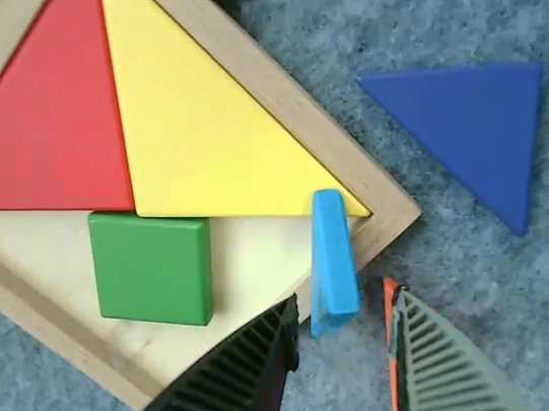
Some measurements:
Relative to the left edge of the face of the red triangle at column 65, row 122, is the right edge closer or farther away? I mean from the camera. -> closer
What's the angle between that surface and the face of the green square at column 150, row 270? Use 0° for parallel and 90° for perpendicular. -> 1°
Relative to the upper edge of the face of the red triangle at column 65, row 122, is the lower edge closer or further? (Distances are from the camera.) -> further
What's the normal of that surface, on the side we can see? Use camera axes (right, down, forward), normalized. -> x=-0.20, y=0.27, z=-0.94
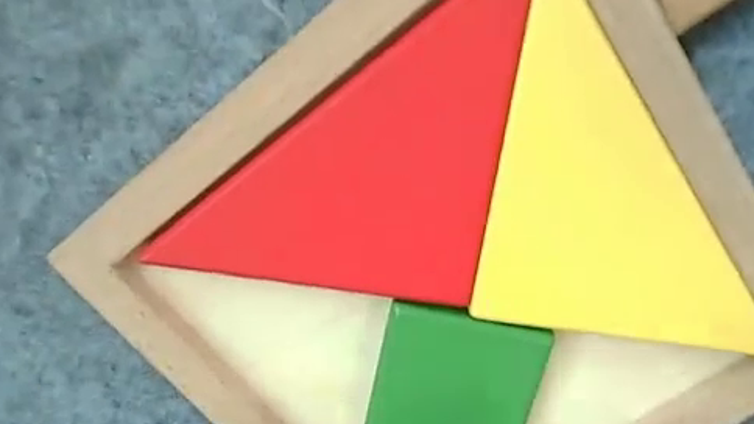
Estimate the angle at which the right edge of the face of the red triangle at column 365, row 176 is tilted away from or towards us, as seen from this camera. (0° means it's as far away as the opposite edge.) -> towards by 4°
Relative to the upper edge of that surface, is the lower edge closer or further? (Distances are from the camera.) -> further
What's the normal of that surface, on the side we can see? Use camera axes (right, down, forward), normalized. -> x=-0.06, y=0.25, z=-0.97
